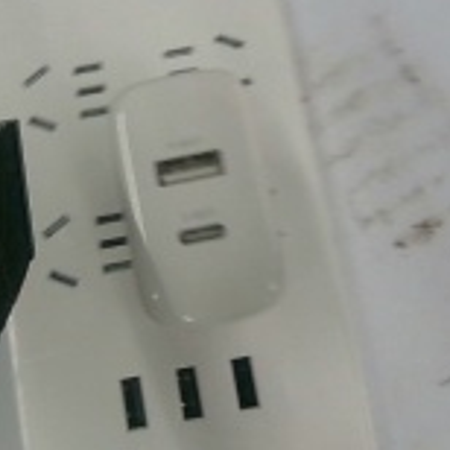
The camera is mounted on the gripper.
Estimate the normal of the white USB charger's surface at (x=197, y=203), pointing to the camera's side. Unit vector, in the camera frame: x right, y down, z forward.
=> (0.01, -0.13, -0.99)
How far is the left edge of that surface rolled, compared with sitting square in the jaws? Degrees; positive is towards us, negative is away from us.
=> -2
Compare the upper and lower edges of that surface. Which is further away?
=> Upper
